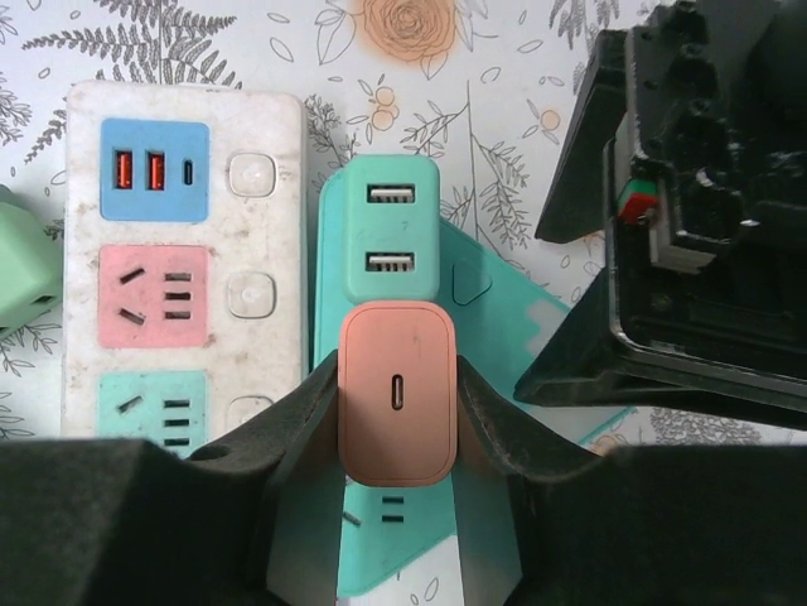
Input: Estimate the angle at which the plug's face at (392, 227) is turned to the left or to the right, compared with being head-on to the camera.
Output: 4° to the right.
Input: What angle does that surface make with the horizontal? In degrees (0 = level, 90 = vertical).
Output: 9°.
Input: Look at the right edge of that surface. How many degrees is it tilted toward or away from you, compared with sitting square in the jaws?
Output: 6° away from me.
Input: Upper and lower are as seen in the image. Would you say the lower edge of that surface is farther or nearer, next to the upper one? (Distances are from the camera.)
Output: Nearer.
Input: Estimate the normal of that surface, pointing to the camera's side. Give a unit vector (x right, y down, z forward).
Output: x=0.09, y=-0.17, z=-0.98
